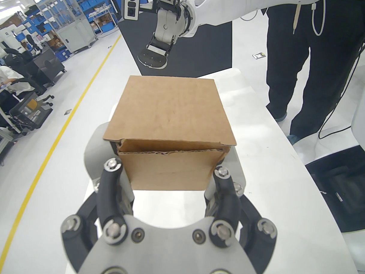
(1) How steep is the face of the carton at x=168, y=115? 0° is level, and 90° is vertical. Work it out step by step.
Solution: Normal (right, down, forward): [0.09, -0.61, -0.79]
Up: [-0.26, -0.59, -0.76]
Result: 21 deg
